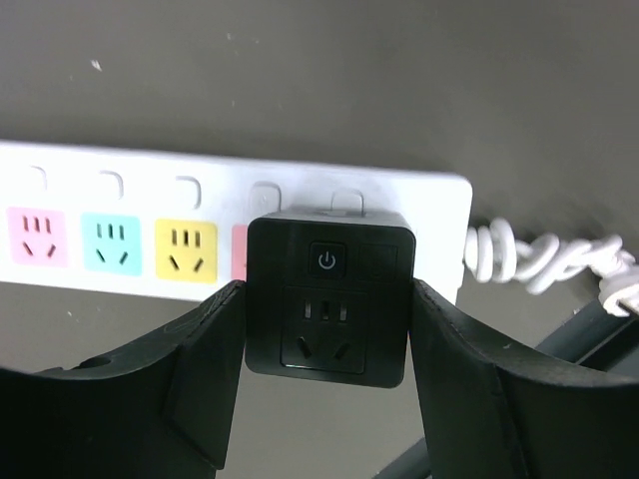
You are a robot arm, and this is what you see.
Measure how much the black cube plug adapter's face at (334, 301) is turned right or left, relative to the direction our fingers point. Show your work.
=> Normal (right, down, forward): x=-0.08, y=0.09, z=-0.99
Fingers: x=0.02, y=-0.76, z=0.65
Result: Left by 4°.
